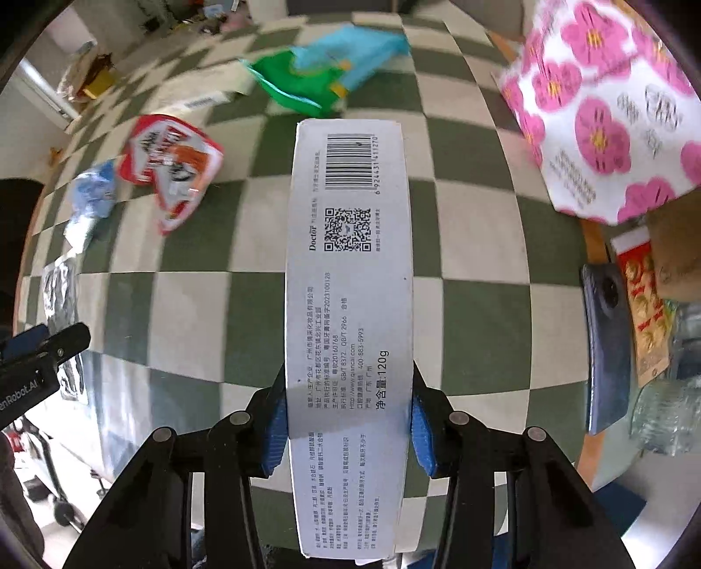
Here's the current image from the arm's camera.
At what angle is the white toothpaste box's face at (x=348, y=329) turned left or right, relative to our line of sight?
1 degree right
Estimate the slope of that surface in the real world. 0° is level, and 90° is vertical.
5 degrees
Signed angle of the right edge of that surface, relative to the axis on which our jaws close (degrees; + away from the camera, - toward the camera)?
1
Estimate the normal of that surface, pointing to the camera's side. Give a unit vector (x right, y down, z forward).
(0.02, -0.13, -0.99)
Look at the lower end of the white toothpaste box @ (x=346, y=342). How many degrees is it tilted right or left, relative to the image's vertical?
1 degree left
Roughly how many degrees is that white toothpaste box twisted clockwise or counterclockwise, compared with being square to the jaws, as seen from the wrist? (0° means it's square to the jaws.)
1 degree clockwise
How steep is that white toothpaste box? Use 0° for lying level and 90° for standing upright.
4 degrees
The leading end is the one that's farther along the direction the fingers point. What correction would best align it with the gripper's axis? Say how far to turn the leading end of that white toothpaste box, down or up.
Turn it 70 degrees down
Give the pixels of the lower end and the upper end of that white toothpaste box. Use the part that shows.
(x=344, y=561) and (x=350, y=118)
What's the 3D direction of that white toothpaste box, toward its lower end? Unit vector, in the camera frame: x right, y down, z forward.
(-0.01, 0.99, -0.14)
